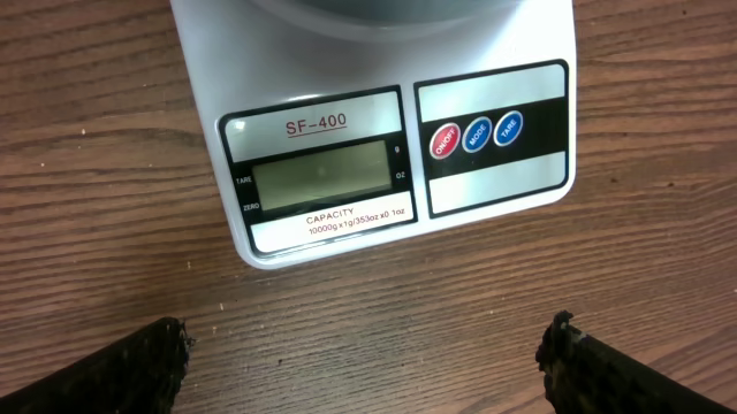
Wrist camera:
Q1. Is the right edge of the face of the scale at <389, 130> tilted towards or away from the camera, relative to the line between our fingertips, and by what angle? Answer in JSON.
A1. {"direction": "away", "degrees": 12}

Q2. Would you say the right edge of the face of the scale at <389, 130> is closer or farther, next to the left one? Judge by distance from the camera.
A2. farther

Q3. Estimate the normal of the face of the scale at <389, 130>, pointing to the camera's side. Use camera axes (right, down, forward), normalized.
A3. (0.21, 0.24, -0.95)

